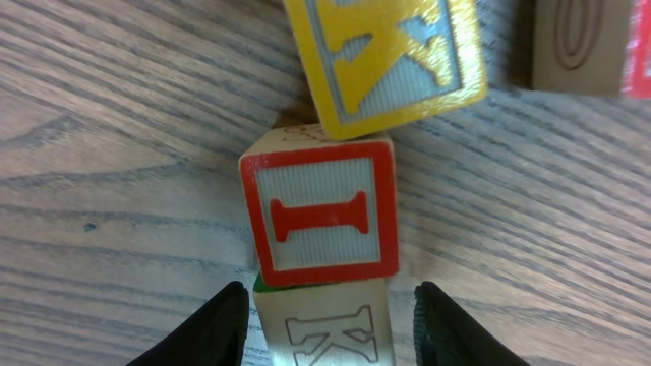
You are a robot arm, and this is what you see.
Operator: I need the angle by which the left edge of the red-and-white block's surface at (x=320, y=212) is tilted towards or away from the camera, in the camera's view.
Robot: 3° away
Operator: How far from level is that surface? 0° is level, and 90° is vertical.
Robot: 1°
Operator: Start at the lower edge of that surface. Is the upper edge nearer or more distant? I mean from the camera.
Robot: nearer
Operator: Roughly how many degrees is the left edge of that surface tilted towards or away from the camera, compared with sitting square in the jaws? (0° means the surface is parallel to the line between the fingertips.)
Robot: 2° away
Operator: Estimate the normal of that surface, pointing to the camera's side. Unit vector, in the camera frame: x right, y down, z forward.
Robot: (-0.04, 0.30, -0.95)
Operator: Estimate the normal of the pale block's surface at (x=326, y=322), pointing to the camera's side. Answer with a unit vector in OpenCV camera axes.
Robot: (-0.03, 0.30, -0.95)
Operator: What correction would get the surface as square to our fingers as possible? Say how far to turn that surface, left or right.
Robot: turn it 2° right
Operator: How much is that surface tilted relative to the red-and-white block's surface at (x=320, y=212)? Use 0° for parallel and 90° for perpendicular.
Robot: 1°
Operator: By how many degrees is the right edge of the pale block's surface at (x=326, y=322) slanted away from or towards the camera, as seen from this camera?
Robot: 2° towards
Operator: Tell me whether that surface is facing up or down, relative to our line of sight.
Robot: down
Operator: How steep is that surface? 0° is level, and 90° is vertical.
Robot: 0°
